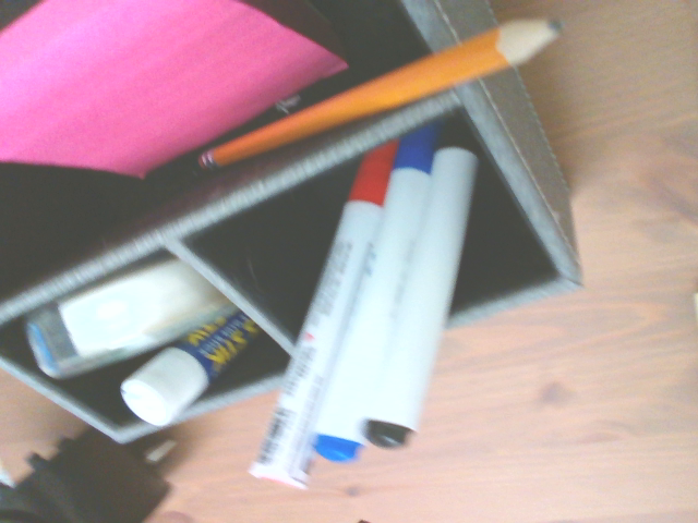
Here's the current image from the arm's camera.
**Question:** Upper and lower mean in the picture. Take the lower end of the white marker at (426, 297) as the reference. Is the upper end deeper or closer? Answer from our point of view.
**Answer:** Deeper.

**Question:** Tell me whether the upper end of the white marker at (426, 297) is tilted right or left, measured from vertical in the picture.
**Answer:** Right.

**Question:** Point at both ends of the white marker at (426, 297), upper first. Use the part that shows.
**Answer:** (465, 148) and (387, 448)

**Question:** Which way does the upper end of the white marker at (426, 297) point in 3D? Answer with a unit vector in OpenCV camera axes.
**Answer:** [0.28, -0.89, 0.35]

